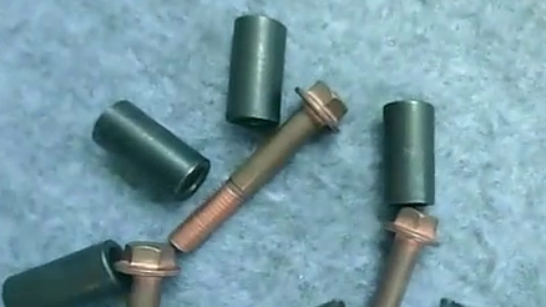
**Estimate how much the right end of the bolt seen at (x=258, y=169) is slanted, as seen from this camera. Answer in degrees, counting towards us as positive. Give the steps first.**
Ends: right (x=336, y=94); left (x=176, y=248)
Axis, left to right (right, down, forward): x=0.71, y=-0.70, z=-0.09
Result: 8

